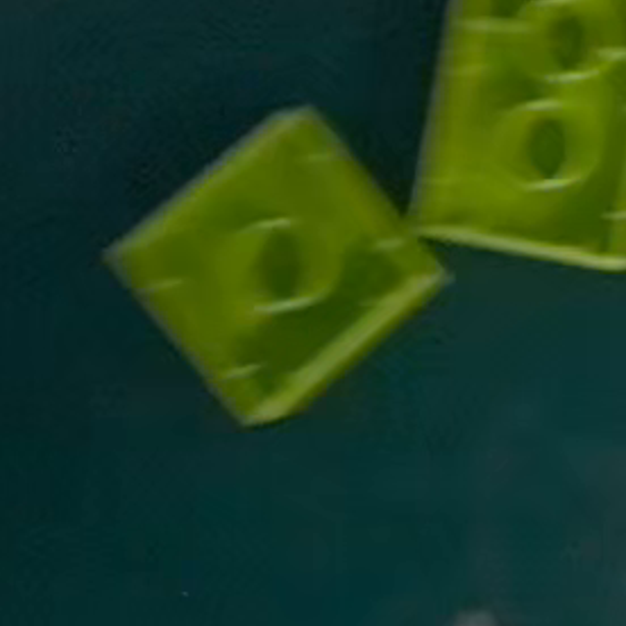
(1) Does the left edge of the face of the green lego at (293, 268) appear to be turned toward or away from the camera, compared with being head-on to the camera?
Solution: away
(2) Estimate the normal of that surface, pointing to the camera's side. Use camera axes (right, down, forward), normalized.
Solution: [-0.17, 0.04, -0.99]
